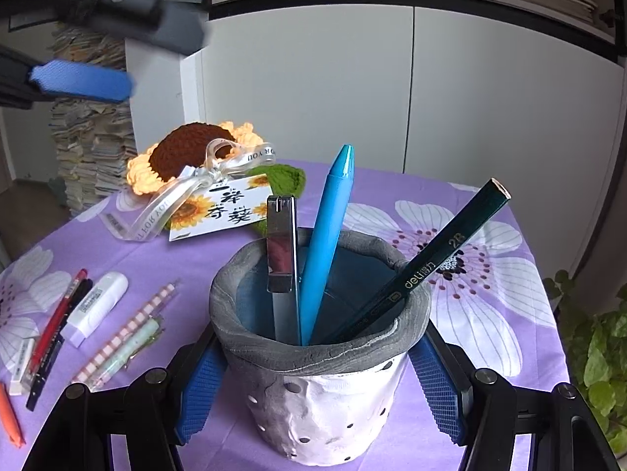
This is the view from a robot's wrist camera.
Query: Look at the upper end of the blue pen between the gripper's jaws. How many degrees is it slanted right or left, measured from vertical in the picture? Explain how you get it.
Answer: Ends: upper (347, 144); lower (299, 344)
Result: Right by 13°.
